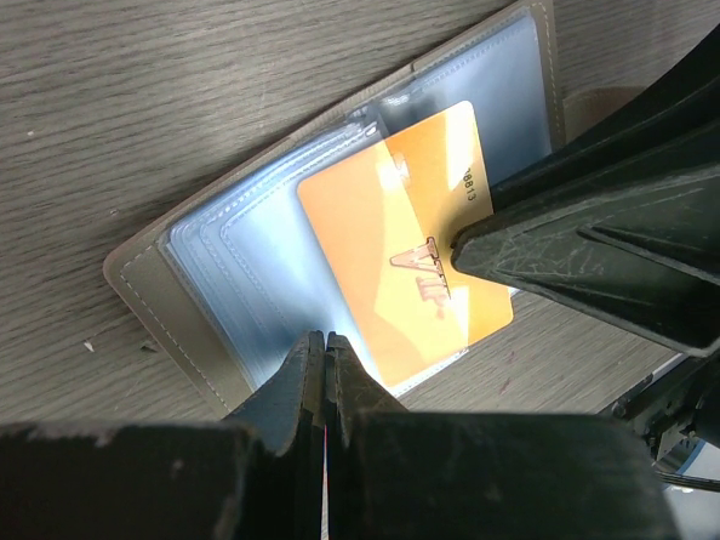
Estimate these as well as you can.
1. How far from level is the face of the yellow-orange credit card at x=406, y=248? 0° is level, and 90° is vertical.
10 degrees
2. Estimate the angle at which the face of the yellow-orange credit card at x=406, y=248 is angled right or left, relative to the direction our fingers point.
Right by 20 degrees
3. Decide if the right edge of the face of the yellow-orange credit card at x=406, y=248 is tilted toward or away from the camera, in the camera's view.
Away
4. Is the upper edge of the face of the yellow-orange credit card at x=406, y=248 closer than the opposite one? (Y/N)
Y
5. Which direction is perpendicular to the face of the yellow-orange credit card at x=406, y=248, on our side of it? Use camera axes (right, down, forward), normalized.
[0.37, 0.33, -0.87]
